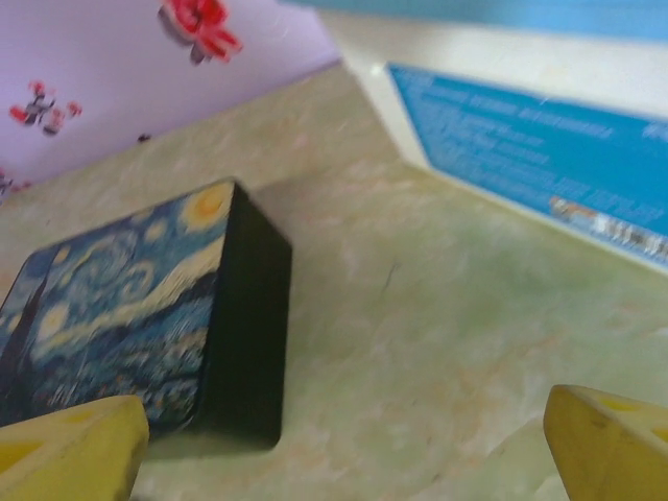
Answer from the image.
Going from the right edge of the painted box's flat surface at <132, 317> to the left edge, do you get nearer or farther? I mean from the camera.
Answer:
farther
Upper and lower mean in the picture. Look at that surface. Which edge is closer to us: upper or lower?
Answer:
the lower edge
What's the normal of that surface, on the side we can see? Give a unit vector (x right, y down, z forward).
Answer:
[-0.42, -0.51, -0.75]
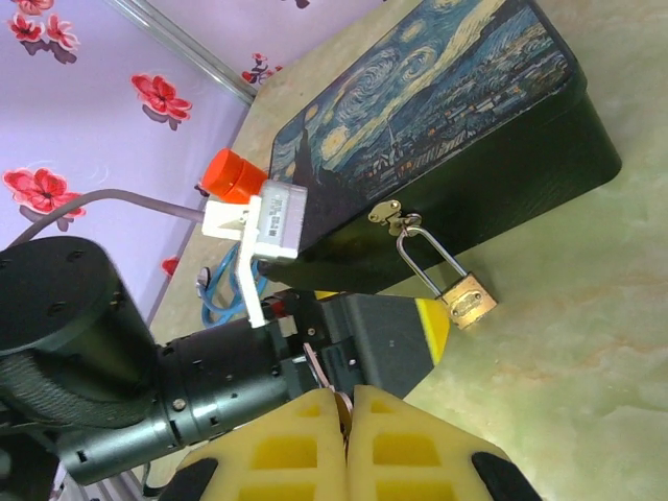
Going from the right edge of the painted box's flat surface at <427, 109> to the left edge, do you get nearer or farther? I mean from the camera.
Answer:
farther
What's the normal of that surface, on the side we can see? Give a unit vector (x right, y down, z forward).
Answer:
[-0.70, -0.41, -0.58]
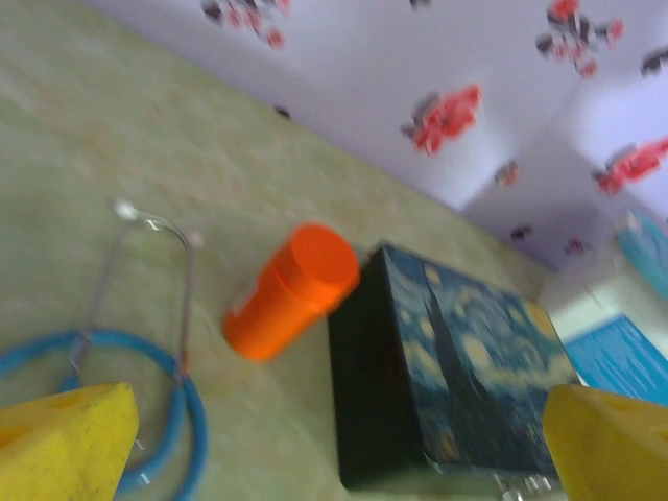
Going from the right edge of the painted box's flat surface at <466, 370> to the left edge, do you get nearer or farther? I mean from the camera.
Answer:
nearer
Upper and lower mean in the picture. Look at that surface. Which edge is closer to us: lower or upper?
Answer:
the lower edge
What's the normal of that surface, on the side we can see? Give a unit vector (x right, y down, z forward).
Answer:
[0.55, -0.57, -0.61]
